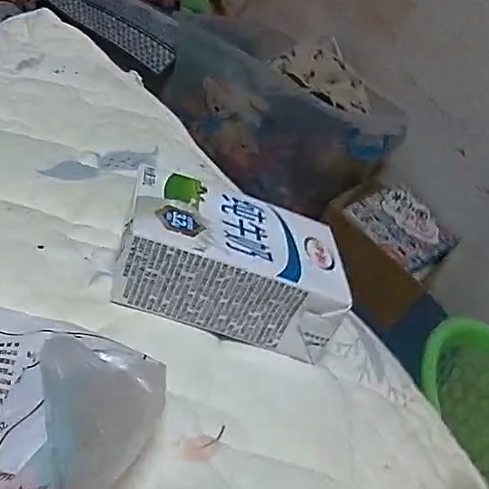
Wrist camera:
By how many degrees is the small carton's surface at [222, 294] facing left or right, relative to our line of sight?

right by 1°

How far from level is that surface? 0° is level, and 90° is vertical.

90°

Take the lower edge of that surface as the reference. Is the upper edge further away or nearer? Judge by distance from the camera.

nearer

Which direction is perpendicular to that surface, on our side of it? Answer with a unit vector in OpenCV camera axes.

x=0.06, y=0.58, z=-0.82

